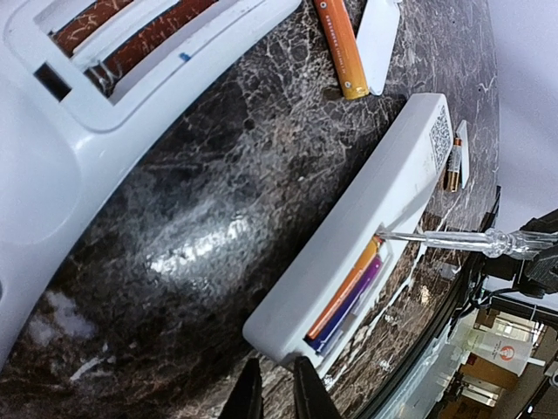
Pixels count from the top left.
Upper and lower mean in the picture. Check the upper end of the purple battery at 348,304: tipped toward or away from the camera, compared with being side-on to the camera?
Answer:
away from the camera
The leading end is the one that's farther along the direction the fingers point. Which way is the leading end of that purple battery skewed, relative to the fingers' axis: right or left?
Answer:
right
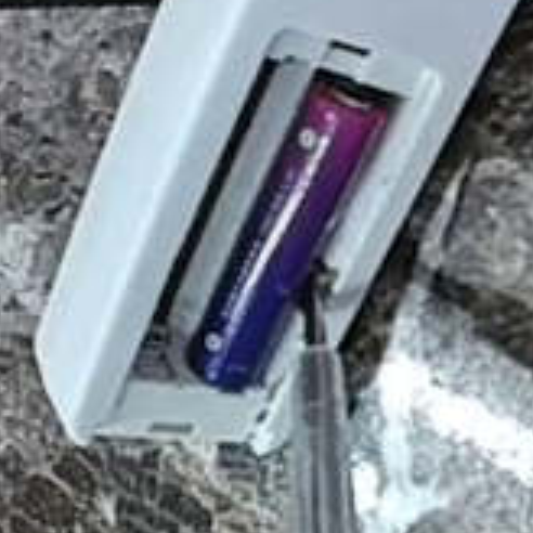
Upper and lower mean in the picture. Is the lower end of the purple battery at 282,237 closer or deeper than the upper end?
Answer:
deeper
